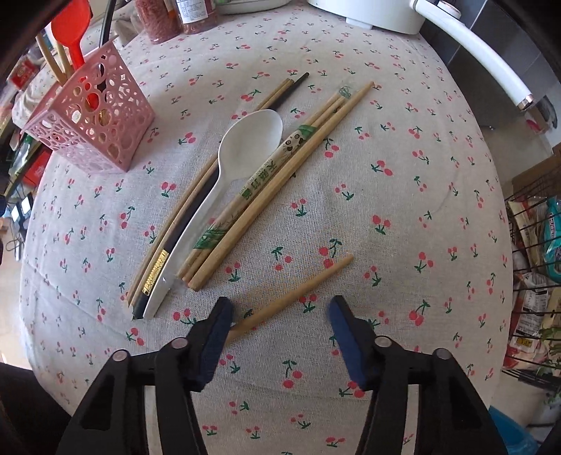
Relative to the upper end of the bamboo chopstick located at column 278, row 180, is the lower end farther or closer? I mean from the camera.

closer

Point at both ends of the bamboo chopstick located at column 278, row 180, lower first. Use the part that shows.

column 192, row 289 and column 373, row 82

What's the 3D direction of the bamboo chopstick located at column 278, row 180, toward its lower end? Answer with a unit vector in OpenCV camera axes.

(-0.60, 0.77, -0.21)

